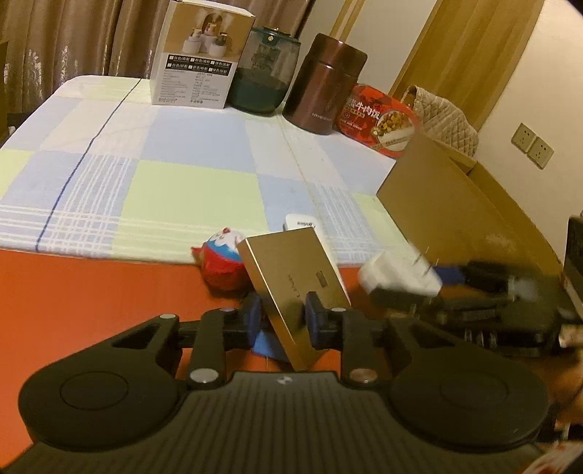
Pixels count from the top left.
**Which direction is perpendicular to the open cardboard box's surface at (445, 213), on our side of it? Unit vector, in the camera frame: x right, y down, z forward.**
x=-0.90, y=-0.01, z=-0.43

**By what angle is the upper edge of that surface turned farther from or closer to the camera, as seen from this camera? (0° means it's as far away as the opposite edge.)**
farther from the camera by 4 deg

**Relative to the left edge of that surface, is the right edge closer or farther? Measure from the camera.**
closer

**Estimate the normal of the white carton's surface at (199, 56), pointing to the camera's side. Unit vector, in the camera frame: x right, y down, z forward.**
x=0.44, y=0.74, z=-0.51

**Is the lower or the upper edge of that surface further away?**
the lower edge

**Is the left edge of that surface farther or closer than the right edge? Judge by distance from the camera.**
closer

